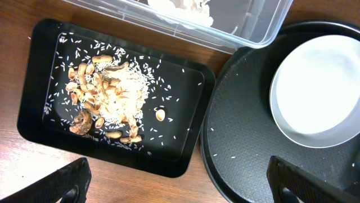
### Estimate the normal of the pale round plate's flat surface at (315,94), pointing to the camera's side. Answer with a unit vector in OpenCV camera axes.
[0.02, 0.17, -0.99]

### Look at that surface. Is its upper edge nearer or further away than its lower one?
nearer

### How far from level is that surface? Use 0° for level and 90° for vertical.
1°

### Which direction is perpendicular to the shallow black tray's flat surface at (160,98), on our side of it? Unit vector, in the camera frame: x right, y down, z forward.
[0.03, 0.15, -0.99]

